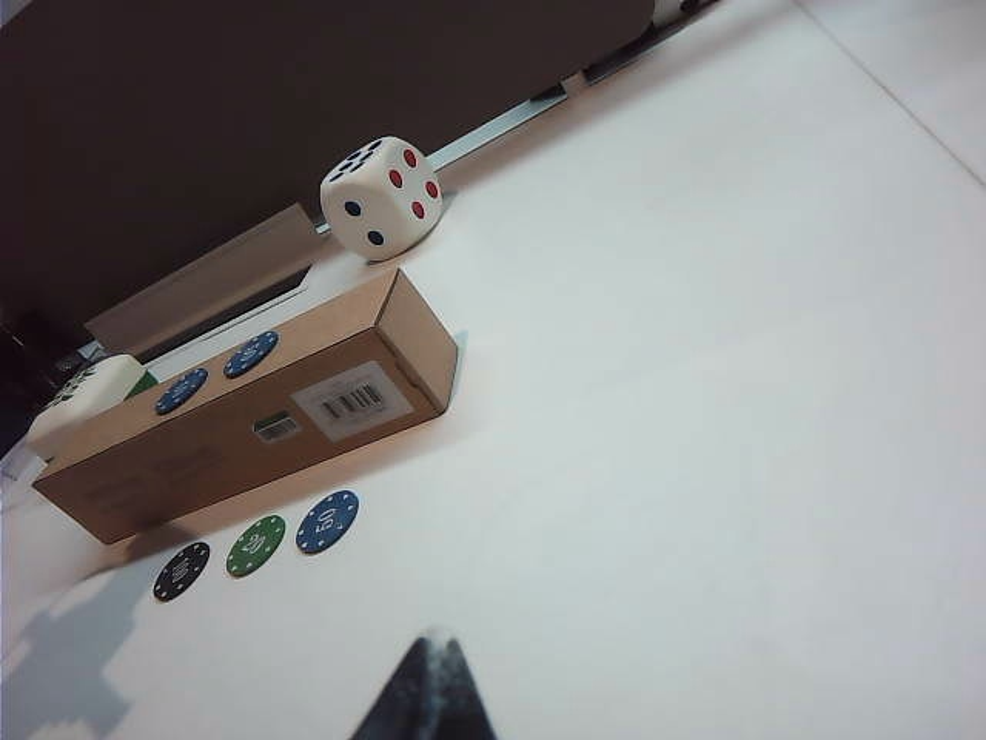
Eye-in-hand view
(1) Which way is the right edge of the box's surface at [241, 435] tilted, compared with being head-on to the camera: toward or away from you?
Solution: Toward.
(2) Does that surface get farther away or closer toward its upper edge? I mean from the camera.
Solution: Closer.
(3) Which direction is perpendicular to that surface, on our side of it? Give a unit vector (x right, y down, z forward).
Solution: (-0.12, 0.58, -0.80)
